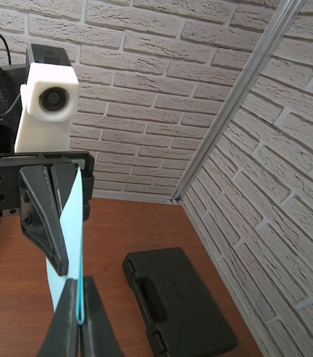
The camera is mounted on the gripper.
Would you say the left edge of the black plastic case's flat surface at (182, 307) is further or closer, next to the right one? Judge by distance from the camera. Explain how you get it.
Normal (right, down, forward): x=0.35, y=-0.77, z=-0.54
Result: closer
